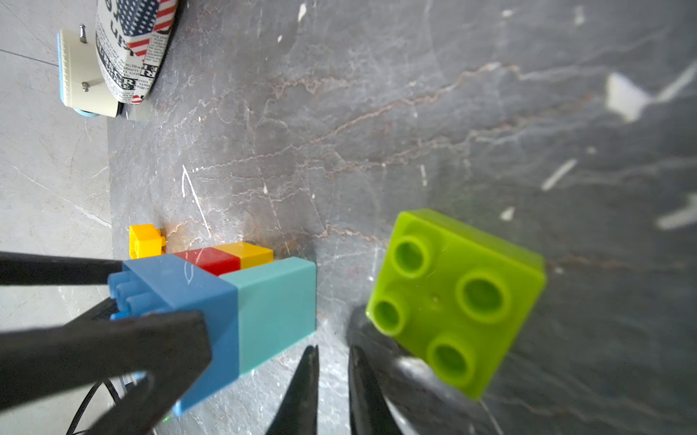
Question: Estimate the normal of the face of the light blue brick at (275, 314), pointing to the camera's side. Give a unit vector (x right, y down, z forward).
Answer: x=0.80, y=0.07, z=-0.60

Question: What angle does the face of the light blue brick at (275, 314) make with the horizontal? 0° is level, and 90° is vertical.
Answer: 90°.

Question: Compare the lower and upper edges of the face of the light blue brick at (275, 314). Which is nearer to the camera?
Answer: Upper.

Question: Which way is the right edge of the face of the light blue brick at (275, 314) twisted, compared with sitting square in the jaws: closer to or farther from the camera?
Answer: Farther.

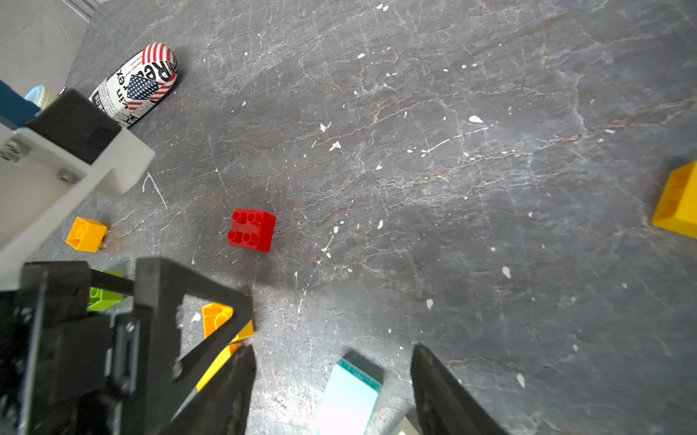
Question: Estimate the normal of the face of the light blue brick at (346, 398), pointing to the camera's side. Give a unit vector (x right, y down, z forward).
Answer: x=-0.29, y=-0.25, z=-0.92

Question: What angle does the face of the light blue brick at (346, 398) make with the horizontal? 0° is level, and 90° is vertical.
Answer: 0°.

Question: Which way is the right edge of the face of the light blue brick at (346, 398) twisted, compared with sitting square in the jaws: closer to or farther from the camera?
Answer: Closer.

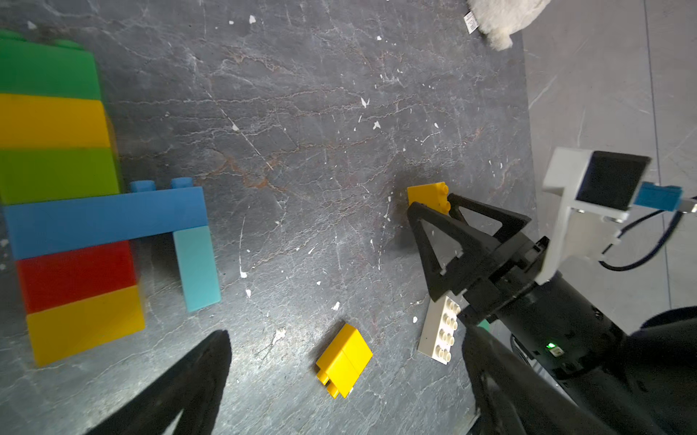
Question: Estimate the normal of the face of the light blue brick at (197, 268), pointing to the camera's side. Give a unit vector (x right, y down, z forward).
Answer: x=0.61, y=-0.01, z=-0.79

